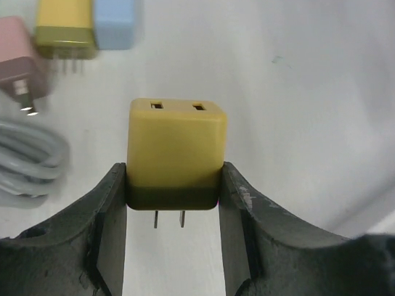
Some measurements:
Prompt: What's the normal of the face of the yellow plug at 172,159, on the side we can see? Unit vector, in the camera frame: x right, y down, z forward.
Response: (0.10, 0.30, -0.95)

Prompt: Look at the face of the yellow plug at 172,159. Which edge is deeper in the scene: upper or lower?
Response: the lower edge

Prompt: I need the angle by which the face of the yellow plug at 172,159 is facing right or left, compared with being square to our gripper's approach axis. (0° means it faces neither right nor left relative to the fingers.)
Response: 3° right

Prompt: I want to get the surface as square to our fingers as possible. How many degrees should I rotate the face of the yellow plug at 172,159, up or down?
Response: turn it 36° down

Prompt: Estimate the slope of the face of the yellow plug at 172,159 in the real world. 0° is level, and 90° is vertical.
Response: 26°

